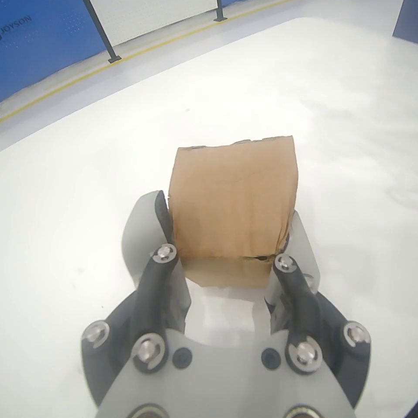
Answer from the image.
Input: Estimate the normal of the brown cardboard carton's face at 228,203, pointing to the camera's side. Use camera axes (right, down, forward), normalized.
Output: (-0.23, -0.45, -0.86)
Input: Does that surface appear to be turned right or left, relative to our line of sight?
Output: left
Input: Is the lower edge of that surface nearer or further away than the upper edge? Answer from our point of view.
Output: nearer
